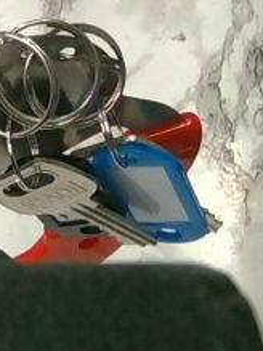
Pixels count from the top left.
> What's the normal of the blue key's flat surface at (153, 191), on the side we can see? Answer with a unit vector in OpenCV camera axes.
[0.01, 0.76, -0.65]
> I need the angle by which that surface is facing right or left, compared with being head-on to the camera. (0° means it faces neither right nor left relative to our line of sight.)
right by 3 degrees
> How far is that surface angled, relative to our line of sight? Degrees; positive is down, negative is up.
51
